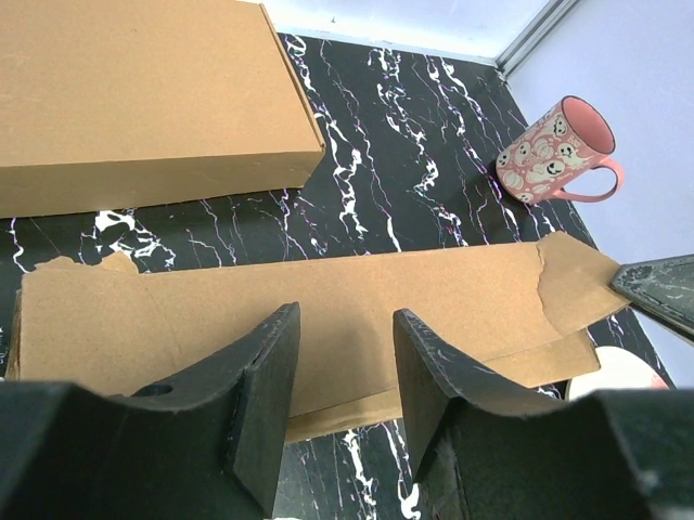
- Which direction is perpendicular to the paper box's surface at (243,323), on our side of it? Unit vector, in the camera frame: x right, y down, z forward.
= [0.36, -0.48, -0.80]
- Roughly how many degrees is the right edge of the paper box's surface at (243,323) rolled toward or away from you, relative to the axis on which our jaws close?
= away by 20 degrees
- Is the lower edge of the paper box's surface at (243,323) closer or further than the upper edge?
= closer
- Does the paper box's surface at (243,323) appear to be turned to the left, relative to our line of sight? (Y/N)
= N
